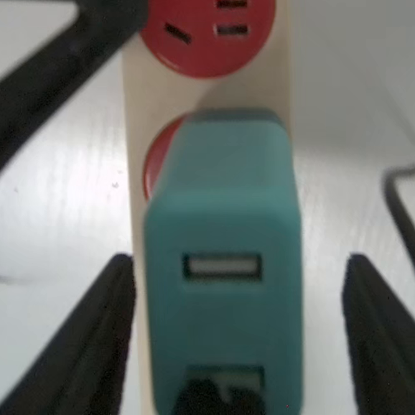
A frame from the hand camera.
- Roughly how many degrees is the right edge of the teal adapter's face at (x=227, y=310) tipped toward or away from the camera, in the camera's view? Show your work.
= Normal (right, down, forward): (-0.05, 0.37, -0.93)
Result: 1 deg toward
